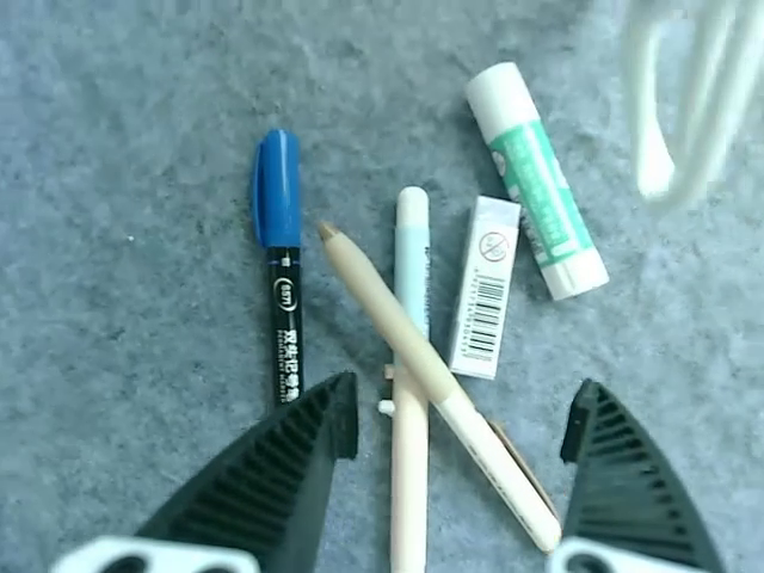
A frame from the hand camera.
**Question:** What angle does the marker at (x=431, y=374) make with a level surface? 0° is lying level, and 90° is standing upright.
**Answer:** 11°

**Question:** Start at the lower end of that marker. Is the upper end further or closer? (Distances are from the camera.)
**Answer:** Closer

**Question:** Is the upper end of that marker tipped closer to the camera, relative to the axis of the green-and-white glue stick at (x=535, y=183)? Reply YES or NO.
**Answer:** YES

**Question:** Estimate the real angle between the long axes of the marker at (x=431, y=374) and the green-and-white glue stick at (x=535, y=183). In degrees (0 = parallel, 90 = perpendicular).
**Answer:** 19°

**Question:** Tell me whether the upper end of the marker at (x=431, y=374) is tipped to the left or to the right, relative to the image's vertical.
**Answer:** Left

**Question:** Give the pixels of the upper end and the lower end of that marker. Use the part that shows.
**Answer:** (x=320, y=224) and (x=558, y=545)

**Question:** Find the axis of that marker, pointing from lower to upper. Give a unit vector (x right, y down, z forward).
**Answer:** (-0.58, -0.79, -0.17)

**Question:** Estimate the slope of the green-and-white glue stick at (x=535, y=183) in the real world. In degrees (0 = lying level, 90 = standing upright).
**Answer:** 2°

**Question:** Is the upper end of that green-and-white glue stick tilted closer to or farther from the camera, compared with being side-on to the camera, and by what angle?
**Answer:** Farther by 8°

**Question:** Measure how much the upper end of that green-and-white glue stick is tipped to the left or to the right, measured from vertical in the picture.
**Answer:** Left by 24°

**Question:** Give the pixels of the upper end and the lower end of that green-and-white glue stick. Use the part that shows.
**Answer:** (x=484, y=70) and (x=585, y=292)

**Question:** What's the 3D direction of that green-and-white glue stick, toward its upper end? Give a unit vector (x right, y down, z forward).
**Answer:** (-0.39, -0.92, 0.07)

